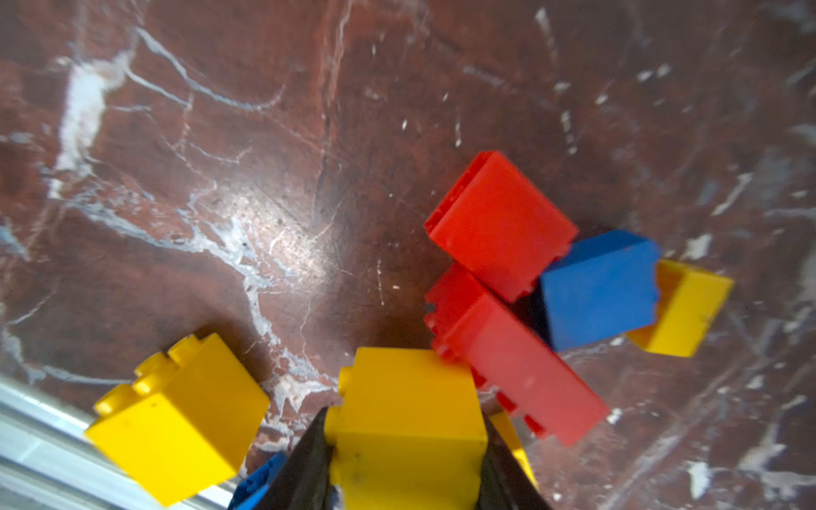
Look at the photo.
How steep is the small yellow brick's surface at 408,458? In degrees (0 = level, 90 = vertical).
4 deg
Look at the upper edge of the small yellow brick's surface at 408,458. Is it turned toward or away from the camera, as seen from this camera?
toward
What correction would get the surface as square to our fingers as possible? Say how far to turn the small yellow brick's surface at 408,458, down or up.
turn it 7 deg down
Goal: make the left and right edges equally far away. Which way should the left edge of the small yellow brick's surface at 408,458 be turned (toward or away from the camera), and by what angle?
turn it 1 deg toward the camera
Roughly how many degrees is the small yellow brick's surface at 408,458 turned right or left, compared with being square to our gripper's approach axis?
3 deg left
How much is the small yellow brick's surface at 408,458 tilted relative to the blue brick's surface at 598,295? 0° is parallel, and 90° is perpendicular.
5 deg
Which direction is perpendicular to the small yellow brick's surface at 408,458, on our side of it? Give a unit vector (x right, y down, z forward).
[-0.01, 0.33, -0.95]
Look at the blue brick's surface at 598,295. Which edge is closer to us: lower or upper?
upper
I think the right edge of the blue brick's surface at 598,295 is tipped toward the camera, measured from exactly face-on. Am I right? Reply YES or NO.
NO
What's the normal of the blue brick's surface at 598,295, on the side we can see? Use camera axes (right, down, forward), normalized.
[0.07, 0.31, -0.95]
